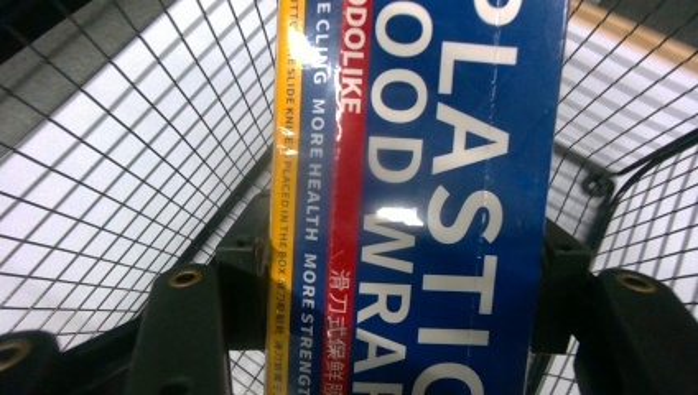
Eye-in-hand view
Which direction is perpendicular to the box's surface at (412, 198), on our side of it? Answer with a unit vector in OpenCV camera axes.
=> [0.02, 0.08, -1.00]
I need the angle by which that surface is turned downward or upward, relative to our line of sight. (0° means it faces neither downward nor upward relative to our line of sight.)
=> Downward by 5°
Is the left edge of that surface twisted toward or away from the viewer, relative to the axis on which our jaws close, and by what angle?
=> Toward the viewer by 1°
